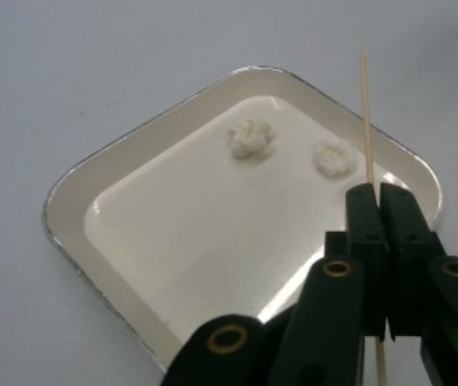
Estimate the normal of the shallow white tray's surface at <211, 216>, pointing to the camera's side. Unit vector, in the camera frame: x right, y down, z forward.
(-0.17, -0.53, -0.83)

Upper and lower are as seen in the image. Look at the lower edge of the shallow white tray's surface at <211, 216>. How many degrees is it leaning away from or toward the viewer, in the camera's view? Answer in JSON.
{"direction": "toward", "degrees": 29}

